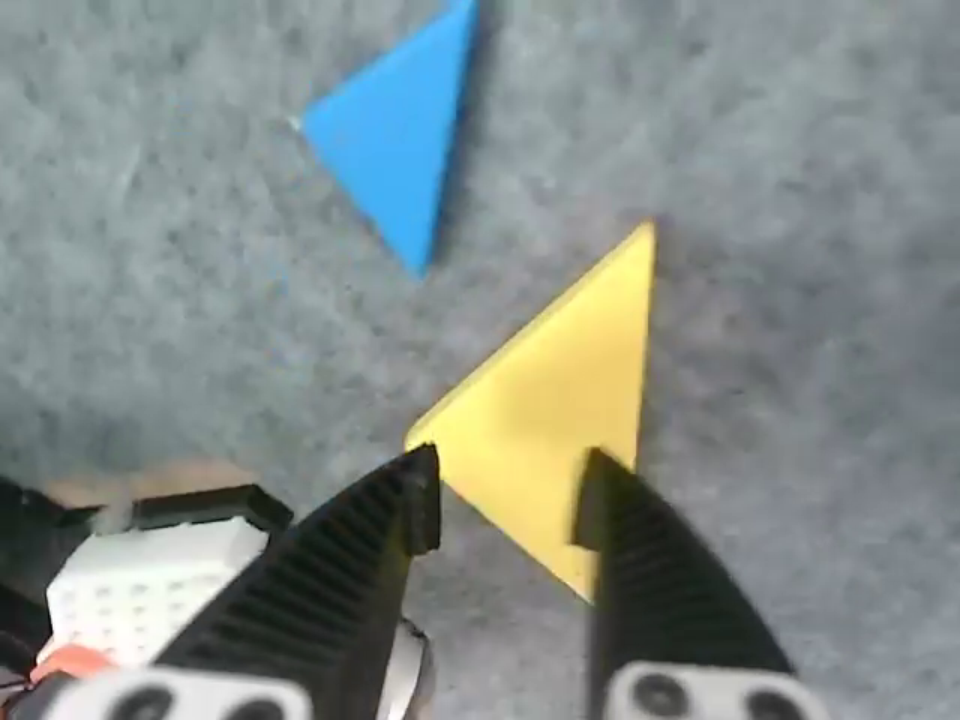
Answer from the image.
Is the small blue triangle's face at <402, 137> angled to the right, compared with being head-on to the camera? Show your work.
Normal (right, down, forward): x=-0.10, y=0.52, z=-0.85
Result: no
